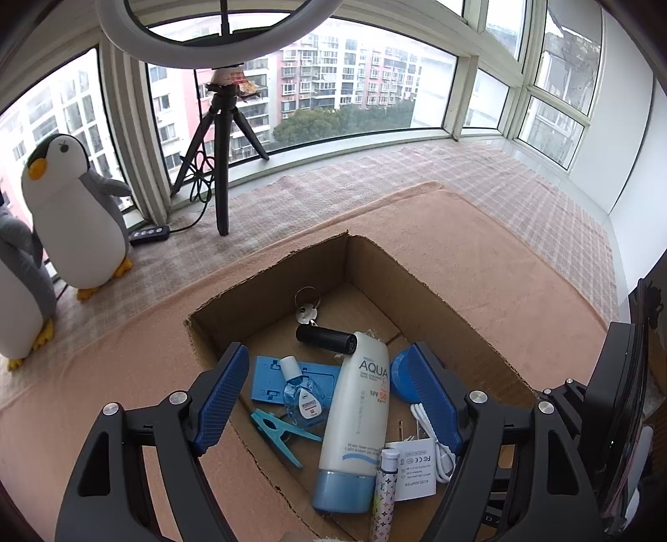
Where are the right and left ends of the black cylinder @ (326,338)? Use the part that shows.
(356,346) and (296,331)
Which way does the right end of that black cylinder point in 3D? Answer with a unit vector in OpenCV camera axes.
(0.86, 0.09, -0.49)
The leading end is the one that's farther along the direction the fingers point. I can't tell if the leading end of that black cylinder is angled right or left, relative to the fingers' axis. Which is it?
left
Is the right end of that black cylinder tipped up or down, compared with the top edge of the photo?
down
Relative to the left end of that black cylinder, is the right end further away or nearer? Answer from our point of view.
nearer
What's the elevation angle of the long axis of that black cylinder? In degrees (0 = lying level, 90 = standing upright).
22°
